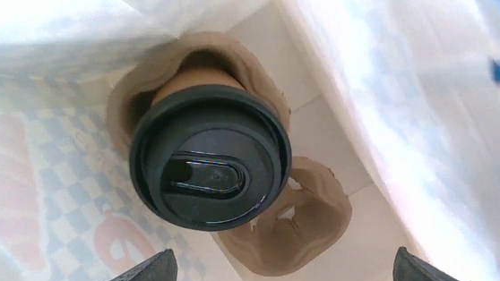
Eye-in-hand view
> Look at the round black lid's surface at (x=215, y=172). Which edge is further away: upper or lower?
the lower edge
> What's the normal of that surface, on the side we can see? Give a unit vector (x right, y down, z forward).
(0.14, 0.38, -0.91)
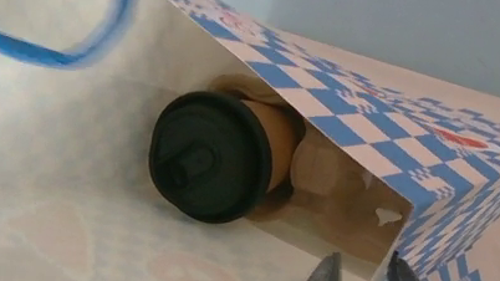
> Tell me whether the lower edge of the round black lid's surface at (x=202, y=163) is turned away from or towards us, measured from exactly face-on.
away from us
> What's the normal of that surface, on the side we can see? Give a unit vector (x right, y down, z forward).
(-0.41, 0.12, -0.90)
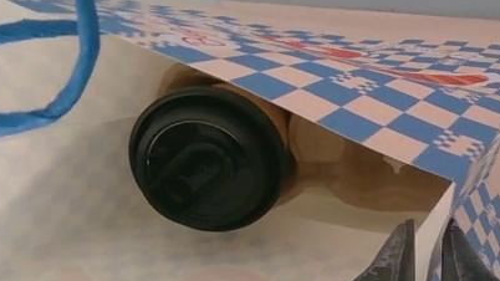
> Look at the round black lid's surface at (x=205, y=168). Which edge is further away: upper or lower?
the lower edge
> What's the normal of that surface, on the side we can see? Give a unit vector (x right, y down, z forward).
(-0.28, 0.25, -0.93)
